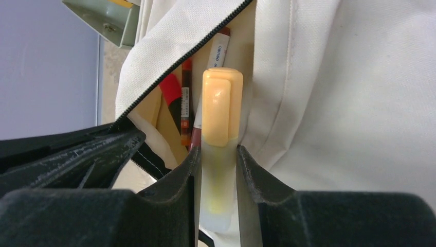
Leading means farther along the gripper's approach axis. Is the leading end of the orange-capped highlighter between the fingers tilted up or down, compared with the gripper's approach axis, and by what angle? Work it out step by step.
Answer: Ends: upper (225, 68); lower (215, 232)
Axis, lower to upper (right, down, forward): x=0.05, y=-0.93, z=-0.37
Fingers: x=0.01, y=-0.77, z=0.64
Result: 62 degrees up.
